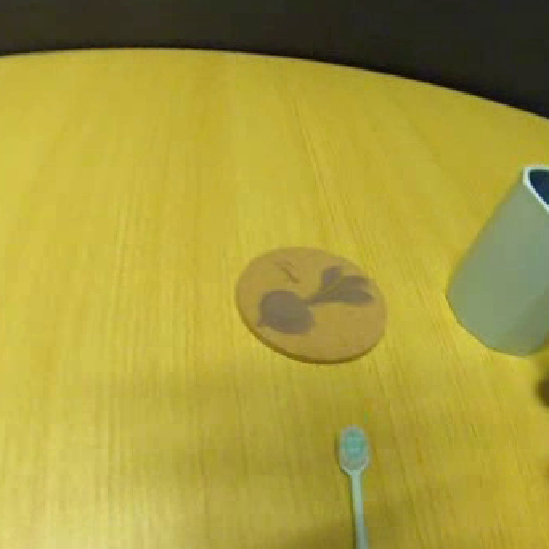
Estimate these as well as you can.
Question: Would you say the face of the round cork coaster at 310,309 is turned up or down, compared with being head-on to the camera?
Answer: up

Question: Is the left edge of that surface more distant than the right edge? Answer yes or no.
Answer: no

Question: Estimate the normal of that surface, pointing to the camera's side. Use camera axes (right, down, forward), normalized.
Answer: x=0.19, y=-0.69, z=-0.70

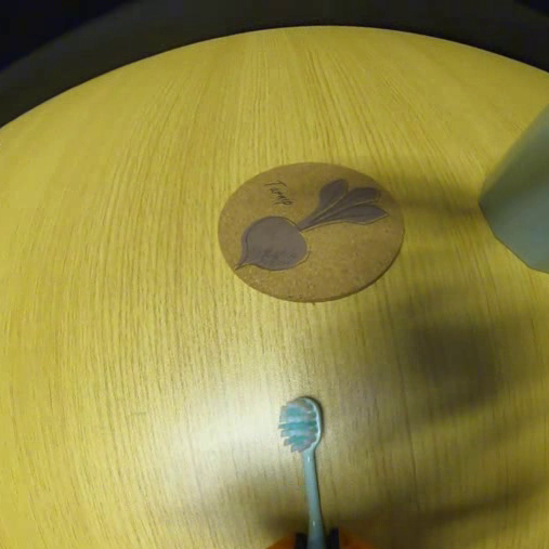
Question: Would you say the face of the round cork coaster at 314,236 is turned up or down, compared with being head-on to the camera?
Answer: up

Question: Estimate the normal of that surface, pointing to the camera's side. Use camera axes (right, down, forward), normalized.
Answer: x=-0.12, y=-0.39, z=-0.92

